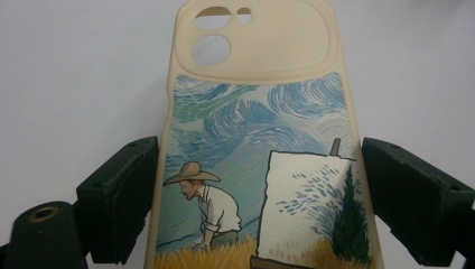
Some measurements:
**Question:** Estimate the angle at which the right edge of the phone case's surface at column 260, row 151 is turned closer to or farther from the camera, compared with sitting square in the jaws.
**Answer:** 1 deg closer

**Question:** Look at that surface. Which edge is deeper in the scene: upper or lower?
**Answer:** upper

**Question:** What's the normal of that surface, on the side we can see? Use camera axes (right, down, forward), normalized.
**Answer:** [-0.01, -0.38, -0.93]

